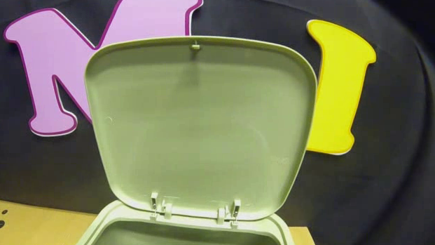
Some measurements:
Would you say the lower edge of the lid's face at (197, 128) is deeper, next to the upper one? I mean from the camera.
Yes
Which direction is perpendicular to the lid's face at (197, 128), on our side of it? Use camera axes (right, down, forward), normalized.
x=0.00, y=0.32, z=-0.95
